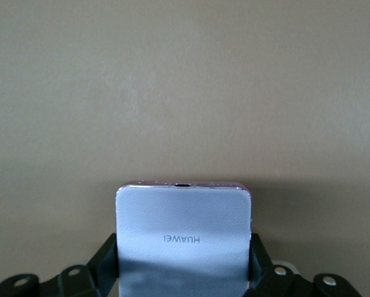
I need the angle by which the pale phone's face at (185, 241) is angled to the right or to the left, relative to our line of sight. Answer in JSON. {"direction": "left", "degrees": 4}
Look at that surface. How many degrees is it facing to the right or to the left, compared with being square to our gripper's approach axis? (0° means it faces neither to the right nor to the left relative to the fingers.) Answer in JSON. {"direction": "none", "degrees": 0}
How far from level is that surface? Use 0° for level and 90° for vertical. 2 degrees
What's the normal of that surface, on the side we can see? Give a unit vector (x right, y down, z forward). (-0.06, 0.05, -1.00)
